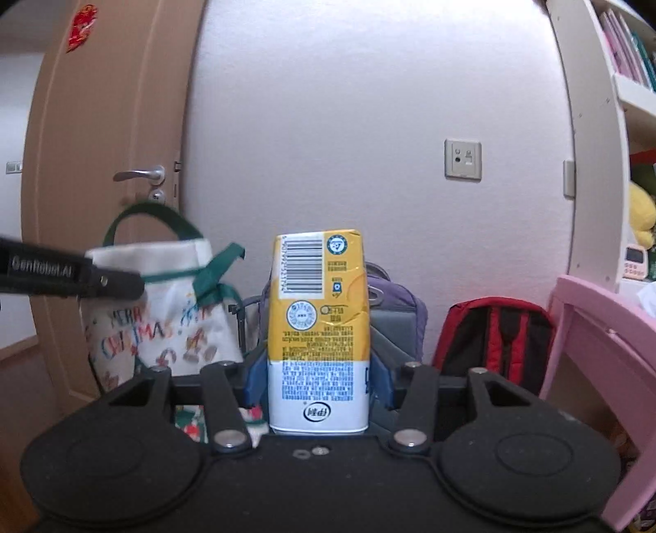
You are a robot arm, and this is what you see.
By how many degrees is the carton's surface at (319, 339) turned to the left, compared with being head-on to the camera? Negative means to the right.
6

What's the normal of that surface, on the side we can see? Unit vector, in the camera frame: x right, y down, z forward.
[-0.08, -0.24, -0.97]

